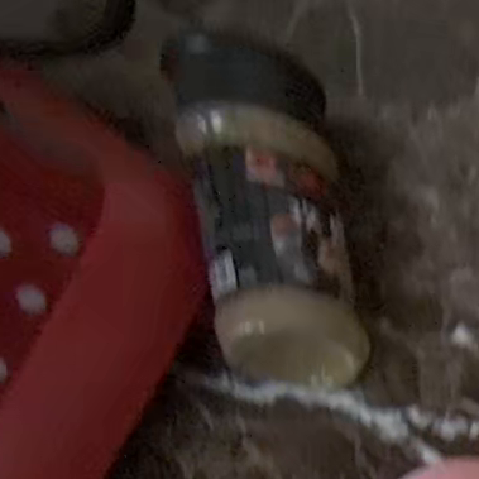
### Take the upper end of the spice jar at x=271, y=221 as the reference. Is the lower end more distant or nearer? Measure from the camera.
Nearer.

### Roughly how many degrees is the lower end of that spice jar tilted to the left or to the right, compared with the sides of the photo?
Right by 10°.

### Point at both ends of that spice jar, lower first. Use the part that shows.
x=301, y=385 and x=237, y=36

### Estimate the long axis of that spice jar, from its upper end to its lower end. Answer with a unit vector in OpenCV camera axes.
(0.00, 0.85, -0.53)

